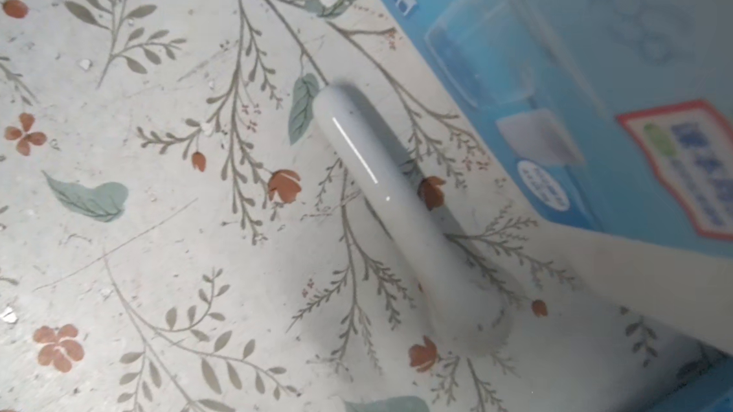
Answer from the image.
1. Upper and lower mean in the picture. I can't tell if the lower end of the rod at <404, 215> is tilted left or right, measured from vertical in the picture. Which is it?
right
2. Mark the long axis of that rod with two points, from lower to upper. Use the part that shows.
<492, 351> and <322, 90>
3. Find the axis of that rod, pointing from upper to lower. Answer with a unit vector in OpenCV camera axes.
[0.57, 0.82, 0.01]
